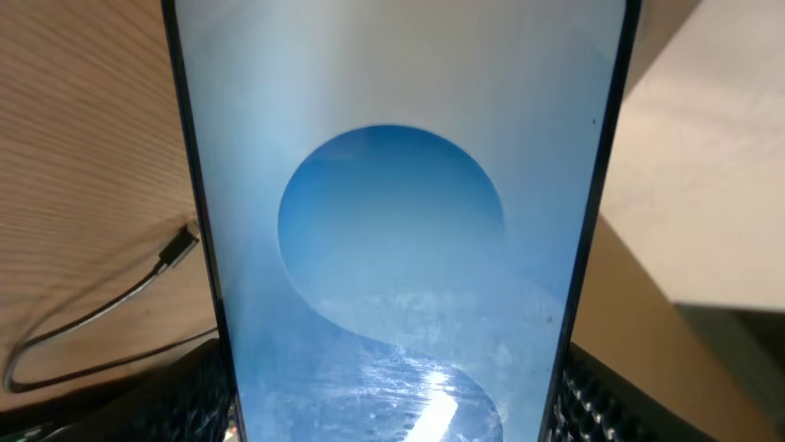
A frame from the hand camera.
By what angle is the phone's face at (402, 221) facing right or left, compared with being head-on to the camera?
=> 3° left
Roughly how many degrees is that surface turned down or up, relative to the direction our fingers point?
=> 5° up
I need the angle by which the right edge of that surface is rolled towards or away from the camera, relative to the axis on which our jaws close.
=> 4° towards the camera
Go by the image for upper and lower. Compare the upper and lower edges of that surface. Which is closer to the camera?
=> the upper edge
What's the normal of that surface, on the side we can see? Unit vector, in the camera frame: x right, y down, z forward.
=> [-0.07, 0.36, -0.93]
